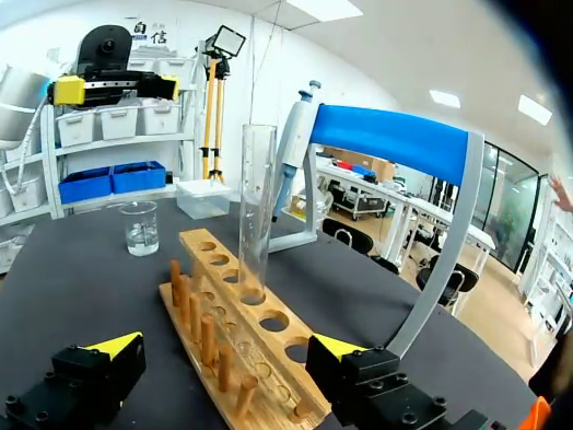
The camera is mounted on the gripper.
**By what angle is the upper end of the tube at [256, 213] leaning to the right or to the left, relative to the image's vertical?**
to the right by 2°

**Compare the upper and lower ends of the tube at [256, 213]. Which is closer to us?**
the upper end

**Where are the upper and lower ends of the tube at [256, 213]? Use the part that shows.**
[258, 124] and [252, 303]

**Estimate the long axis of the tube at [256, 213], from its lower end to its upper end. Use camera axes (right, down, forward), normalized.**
(0.09, -0.93, -0.36)

